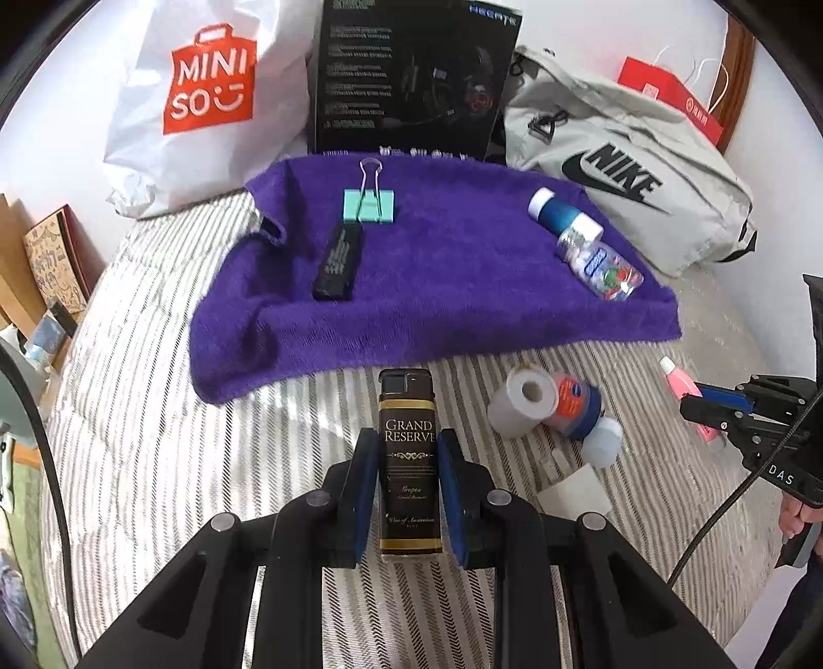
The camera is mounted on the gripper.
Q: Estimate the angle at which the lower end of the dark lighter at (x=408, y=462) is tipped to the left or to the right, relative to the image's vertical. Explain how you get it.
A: Ends: lower (x=414, y=556); upper (x=402, y=368)
Result: Right by 3 degrees
